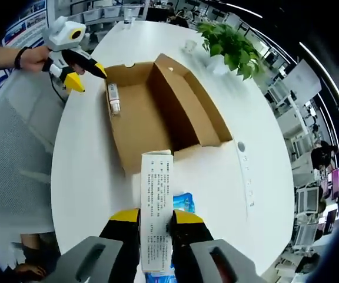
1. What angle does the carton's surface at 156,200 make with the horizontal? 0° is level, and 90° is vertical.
8 degrees
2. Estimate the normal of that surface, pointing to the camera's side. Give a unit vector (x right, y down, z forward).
(0.16, -0.38, -0.91)
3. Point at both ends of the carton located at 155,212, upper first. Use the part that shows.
158,149 and 152,273
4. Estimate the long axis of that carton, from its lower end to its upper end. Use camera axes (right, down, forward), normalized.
(0.01, -0.93, 0.37)
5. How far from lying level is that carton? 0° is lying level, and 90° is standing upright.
3 degrees
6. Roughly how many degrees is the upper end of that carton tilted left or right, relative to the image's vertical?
3 degrees right
